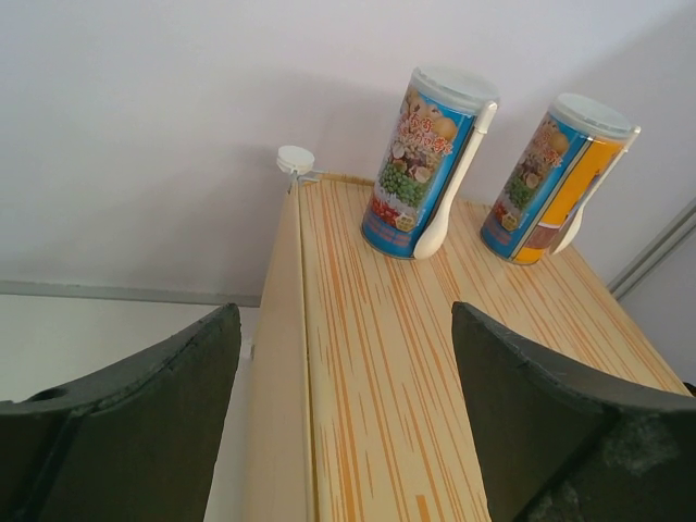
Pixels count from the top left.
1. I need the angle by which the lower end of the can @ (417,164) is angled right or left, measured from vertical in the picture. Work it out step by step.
Ends: lower (380,251); upper (458,68)
Result: Left by 23°.
